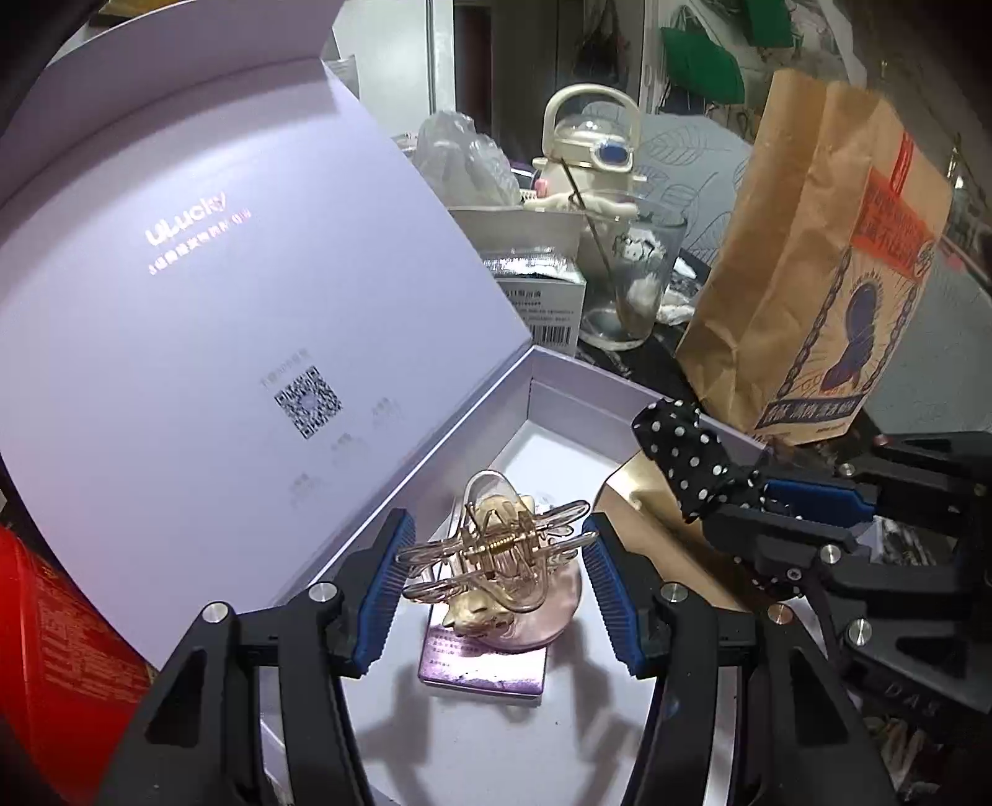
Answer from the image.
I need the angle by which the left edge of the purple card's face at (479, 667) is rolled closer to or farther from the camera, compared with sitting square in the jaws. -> Closer to the camera by 1°
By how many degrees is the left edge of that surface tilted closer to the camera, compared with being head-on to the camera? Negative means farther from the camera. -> 0
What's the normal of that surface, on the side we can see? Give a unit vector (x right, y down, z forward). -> [0.03, -0.62, -0.78]
